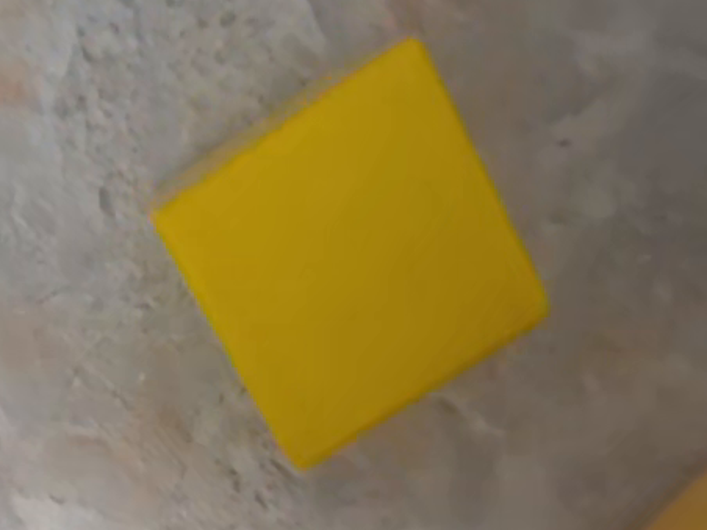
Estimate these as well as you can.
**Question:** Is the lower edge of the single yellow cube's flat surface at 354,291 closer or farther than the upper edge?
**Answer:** Farther.

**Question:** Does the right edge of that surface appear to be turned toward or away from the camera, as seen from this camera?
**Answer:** Away.

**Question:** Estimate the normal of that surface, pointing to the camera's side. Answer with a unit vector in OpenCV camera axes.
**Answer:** [0.19, 0.12, -0.97]

